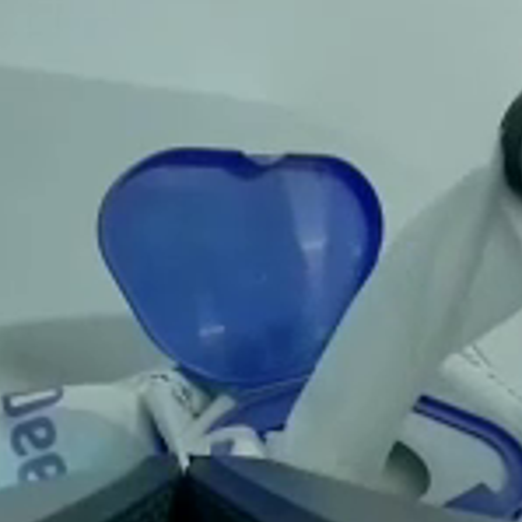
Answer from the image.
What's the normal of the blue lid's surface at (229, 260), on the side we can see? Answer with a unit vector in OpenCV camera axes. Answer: [0.47, 0.10, -0.88]
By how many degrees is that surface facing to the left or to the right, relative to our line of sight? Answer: 25 degrees right
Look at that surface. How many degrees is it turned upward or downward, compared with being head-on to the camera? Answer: 7 degrees down
